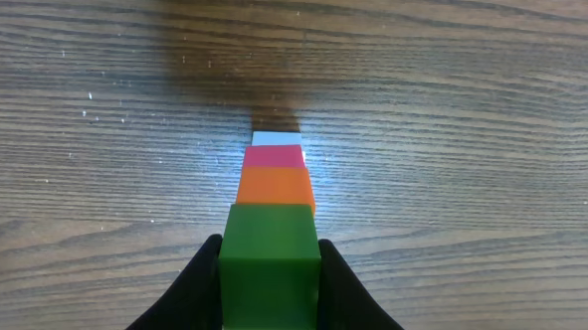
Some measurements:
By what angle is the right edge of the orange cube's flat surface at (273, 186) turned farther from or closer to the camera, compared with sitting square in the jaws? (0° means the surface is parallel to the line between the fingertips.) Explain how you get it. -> Normal (right, down, forward): x=0.01, y=-0.89, z=-0.45
Line between the fingertips: x=1.00, y=0.02, z=0.07
Result: 2 deg closer to the camera
